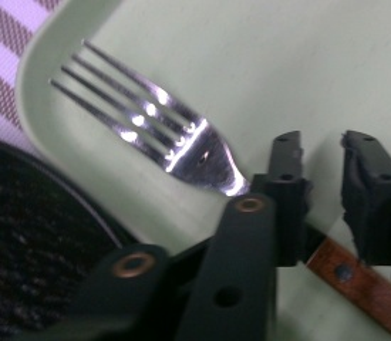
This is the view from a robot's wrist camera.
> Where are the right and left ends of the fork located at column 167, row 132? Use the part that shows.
column 244, row 195 and column 70, row 52
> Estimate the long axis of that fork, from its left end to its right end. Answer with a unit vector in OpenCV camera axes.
x=0.72, y=0.62, z=-0.32
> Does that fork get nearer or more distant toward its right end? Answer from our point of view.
Nearer.
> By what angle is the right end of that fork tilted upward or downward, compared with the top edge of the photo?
39° downward.
